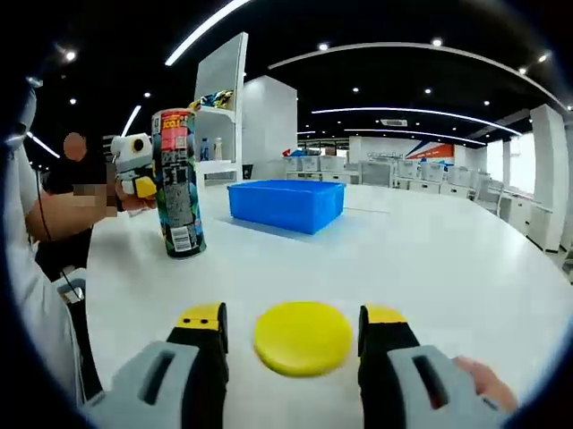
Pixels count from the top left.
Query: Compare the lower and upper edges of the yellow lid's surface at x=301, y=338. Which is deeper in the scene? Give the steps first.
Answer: Normal (right, down, forward): [-0.01, -0.95, -0.31]
Result: the upper edge
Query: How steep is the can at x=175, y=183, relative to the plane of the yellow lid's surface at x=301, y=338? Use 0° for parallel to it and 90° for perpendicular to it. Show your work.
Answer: Ends: upper x=174, y=108; lower x=188, y=256
Axis, lower to upper (right, down, forward): [-0.04, -0.96, -0.27]
Other normal: [-0.01, -0.95, -0.31]
Result: 87°
